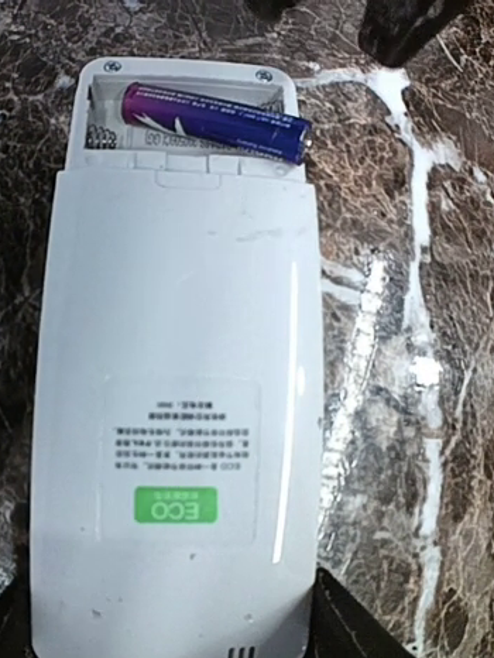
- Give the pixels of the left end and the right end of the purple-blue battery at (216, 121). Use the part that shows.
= (122, 101) and (308, 147)
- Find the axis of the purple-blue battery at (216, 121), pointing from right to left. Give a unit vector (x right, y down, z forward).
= x=-0.95, y=-0.33, z=0.03
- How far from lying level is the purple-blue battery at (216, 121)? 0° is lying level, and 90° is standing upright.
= 9 degrees
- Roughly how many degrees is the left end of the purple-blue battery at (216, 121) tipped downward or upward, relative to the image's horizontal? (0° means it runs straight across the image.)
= 14 degrees up
